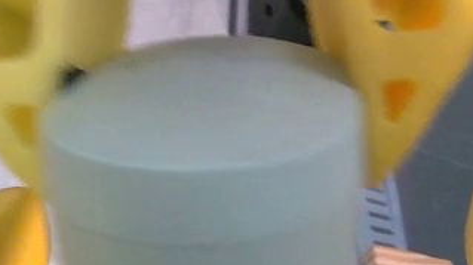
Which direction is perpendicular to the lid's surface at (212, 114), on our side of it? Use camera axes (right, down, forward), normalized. [-0.03, -0.88, -0.47]
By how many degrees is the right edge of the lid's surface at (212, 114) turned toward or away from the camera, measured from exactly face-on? Toward by 5°
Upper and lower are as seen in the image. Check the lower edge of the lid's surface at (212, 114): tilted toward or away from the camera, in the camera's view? Toward
